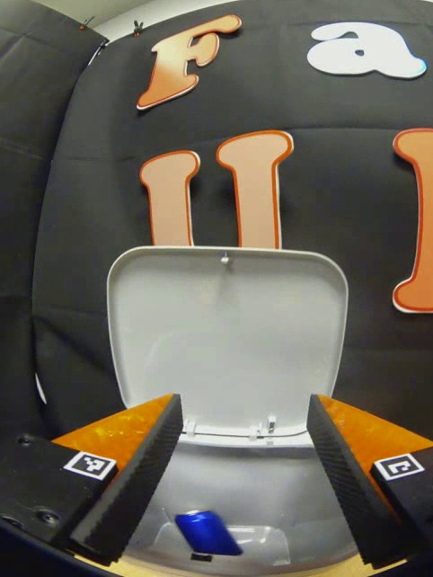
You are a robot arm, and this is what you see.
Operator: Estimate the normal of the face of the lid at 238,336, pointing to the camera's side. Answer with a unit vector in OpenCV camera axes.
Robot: x=-0.11, y=0.25, z=-0.96
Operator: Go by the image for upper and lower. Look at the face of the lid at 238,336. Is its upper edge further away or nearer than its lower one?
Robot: nearer
